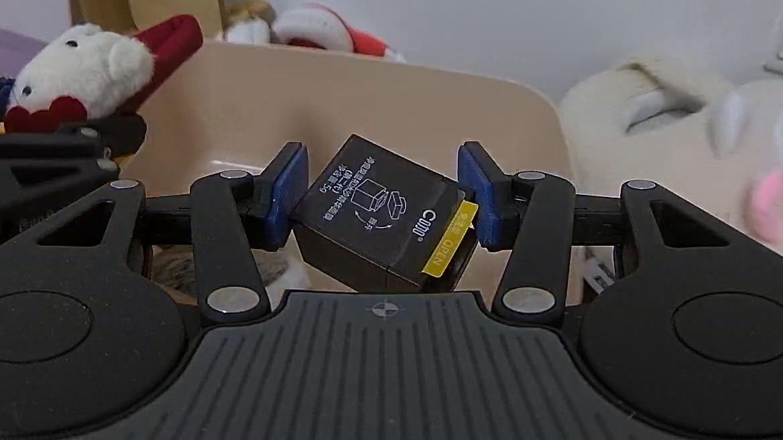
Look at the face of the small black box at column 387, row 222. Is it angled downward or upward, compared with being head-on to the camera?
up
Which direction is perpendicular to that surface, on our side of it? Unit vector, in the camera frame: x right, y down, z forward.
[0.01, -0.37, -0.93]
